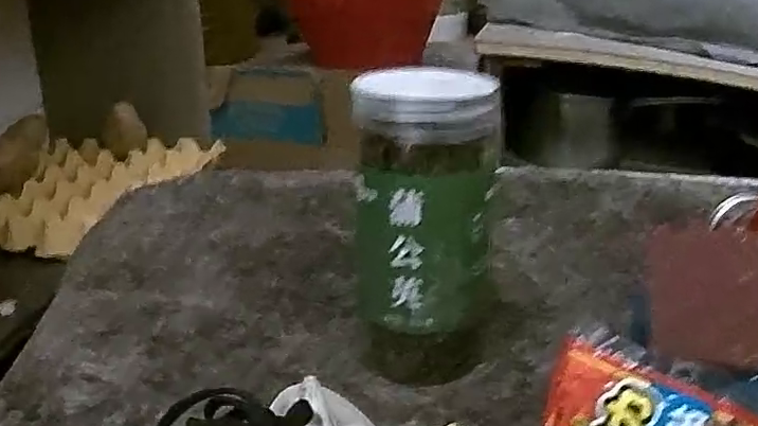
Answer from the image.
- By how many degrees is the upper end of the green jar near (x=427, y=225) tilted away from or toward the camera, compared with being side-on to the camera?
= 22° toward
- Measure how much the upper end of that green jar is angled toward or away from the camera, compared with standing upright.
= 3° away
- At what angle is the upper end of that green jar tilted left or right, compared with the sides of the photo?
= 0°
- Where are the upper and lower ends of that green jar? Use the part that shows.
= (x=423, y=67) and (x=425, y=383)
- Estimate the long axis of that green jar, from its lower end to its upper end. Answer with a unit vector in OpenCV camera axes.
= (-0.04, -0.94, -0.34)
